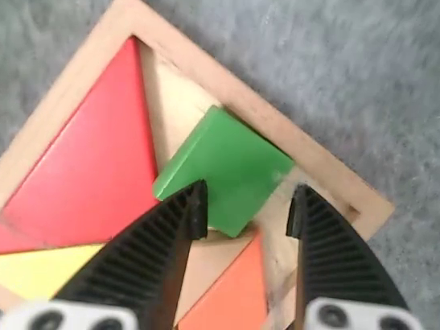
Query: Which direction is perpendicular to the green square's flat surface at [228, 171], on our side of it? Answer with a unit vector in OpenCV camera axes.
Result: [0.04, 0.30, -0.95]
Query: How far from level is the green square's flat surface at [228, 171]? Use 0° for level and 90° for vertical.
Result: 2°
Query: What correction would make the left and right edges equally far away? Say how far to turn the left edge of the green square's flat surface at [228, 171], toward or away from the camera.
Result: turn it away from the camera by 3°
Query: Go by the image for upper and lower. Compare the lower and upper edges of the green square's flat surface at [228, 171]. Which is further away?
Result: lower
